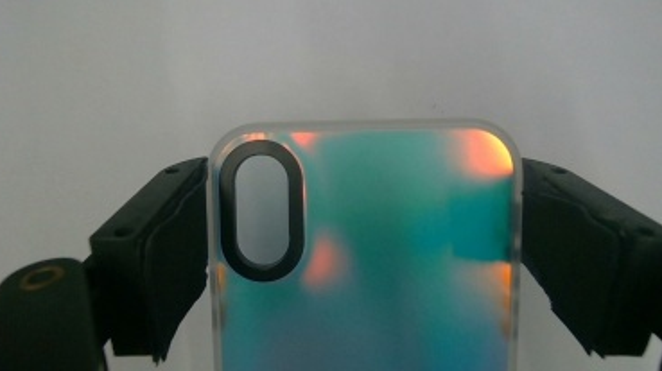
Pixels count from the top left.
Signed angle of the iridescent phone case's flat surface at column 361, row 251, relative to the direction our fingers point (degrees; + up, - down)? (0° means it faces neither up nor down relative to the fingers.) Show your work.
Normal (right, down, forward): (0.05, 0.14, -0.99)
Fingers: (-0.02, -0.38, 0.93)
Result: 14
